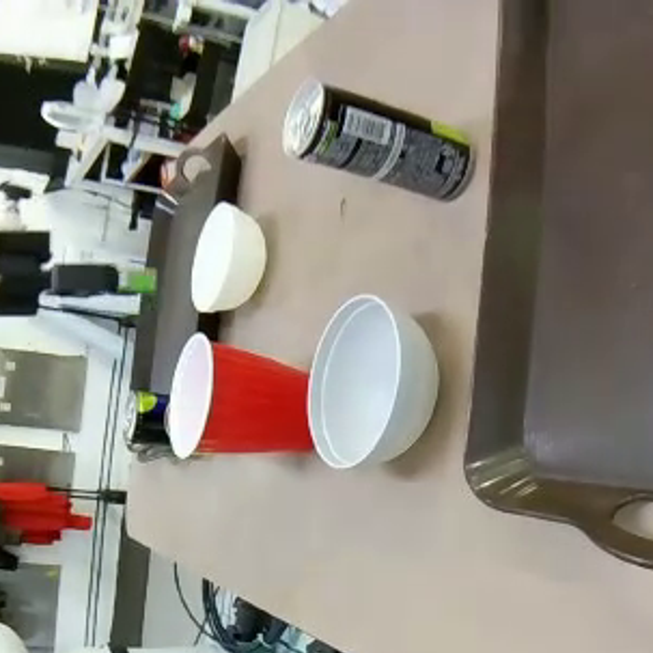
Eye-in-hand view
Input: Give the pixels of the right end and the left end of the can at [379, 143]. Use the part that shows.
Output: [470, 175] and [286, 116]
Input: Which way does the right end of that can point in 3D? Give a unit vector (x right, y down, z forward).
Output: [0.88, 0.17, 0.45]
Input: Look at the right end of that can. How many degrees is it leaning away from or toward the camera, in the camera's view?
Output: Away by 28 deg
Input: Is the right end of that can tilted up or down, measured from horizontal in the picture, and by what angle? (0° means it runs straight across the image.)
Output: Down by 18 deg
